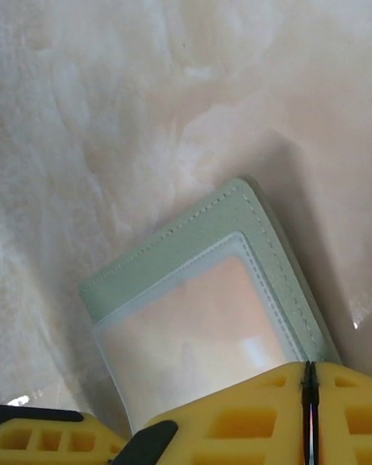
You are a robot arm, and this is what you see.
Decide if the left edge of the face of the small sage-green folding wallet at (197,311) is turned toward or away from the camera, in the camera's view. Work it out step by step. Normal (right, down, forward): (-0.75, 0.09, -0.65)
Result: Away from the camera.
